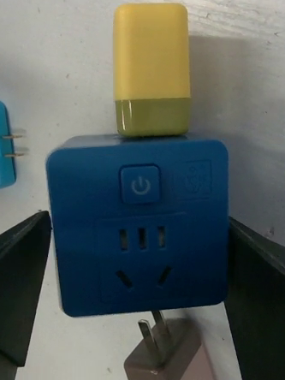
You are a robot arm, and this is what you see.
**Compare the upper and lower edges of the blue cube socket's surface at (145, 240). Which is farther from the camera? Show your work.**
Normal (right, down, forward): (0.12, 0.19, -0.98)
Result: lower

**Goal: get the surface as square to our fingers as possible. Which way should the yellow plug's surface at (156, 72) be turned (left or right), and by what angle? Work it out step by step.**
Normal (right, down, forward): (0.04, 0.18, -0.98)
Fingers: (-0.01, -0.79, 0.62)
Result: turn it left by 1°

